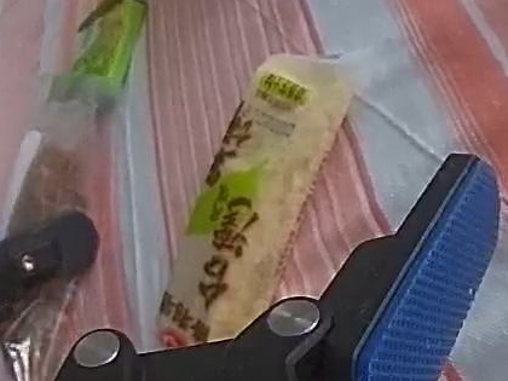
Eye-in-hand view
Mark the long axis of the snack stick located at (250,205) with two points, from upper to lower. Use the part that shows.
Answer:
(324,55) and (188,359)
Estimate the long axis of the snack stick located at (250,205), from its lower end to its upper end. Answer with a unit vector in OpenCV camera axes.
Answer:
x=0.46, y=-0.88, z=0.11
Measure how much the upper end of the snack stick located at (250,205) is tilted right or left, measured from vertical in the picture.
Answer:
24 degrees right
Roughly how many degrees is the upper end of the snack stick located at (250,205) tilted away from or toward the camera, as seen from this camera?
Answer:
6 degrees away
